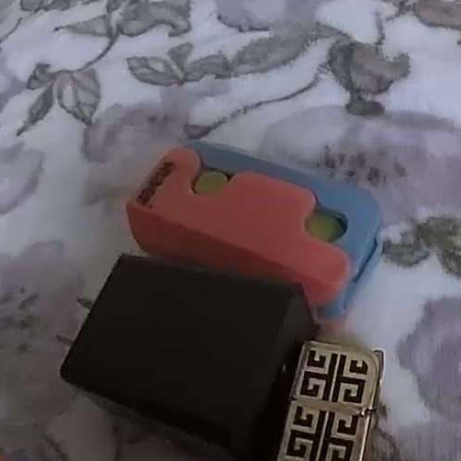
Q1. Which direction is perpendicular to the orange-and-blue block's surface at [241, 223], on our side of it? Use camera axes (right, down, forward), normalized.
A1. (-0.20, -0.59, -0.78)

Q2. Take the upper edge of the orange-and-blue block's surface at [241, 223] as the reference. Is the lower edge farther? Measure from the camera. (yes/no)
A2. No.

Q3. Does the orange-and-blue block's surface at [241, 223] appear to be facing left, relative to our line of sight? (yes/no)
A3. Yes.

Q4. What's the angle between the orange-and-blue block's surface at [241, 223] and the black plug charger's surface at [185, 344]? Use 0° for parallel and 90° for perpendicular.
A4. 6°.

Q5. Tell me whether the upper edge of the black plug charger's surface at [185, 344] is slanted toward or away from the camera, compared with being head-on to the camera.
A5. Away.

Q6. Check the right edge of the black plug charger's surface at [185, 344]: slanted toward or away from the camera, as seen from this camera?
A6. Toward.

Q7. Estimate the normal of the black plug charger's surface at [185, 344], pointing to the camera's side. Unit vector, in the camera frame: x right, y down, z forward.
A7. (-0.30, -0.59, -0.75)

